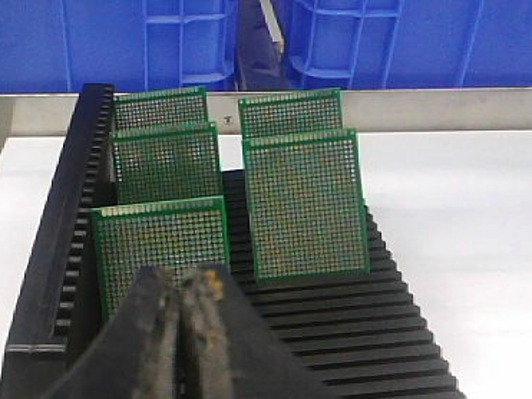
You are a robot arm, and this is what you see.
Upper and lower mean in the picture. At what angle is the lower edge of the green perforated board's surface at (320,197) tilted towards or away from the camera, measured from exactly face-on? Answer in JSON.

{"direction": "away", "degrees": 7}

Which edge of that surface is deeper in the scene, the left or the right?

right

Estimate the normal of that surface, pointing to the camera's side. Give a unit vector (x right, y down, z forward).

x=0.14, y=0.11, z=-0.98

